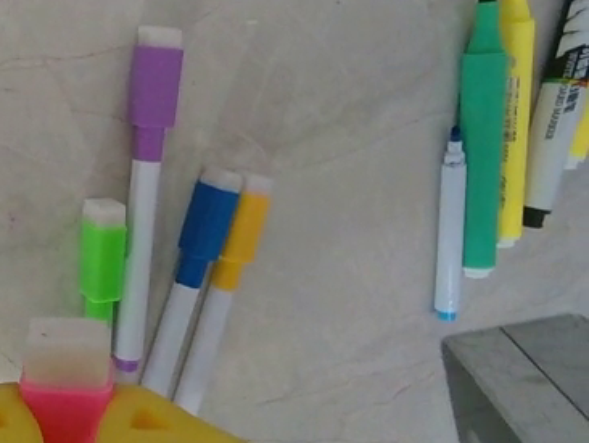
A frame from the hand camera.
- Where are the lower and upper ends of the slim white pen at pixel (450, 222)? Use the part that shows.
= (446, 321) and (455, 124)
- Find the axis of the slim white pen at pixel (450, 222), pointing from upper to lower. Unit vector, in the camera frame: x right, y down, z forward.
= x=0.02, y=0.93, z=0.36
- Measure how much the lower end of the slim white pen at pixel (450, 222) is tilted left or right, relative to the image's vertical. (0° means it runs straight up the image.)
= 3° left.
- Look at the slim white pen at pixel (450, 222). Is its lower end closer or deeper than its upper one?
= Deeper.
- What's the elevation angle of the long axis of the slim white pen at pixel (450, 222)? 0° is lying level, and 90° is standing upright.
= 0°.
